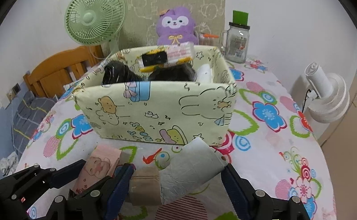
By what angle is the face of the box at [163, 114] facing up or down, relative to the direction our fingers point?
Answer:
35 degrees down
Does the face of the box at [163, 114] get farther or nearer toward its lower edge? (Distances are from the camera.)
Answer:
farther
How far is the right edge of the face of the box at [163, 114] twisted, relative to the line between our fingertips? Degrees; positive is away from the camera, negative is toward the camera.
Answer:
-4
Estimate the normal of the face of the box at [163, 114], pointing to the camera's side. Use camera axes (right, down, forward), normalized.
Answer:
[-0.07, 0.66, -0.74]
